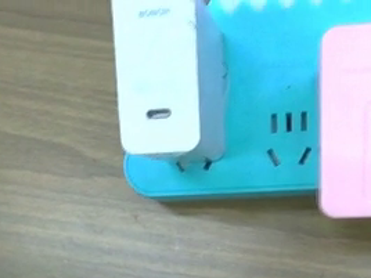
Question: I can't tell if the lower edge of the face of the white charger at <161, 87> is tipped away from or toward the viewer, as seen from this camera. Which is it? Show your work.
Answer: Normal (right, down, forward): (-0.21, -0.11, -0.97)
Result: Toward.

